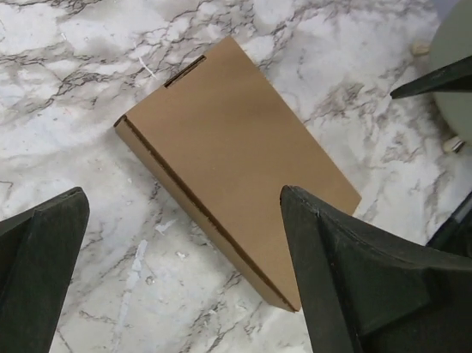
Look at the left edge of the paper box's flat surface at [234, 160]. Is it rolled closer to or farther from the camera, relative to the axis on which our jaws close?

closer

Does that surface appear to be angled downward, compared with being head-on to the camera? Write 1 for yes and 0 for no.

0

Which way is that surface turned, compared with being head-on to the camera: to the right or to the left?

right

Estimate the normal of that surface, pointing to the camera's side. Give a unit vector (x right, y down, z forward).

(0.54, -0.18, -0.82)

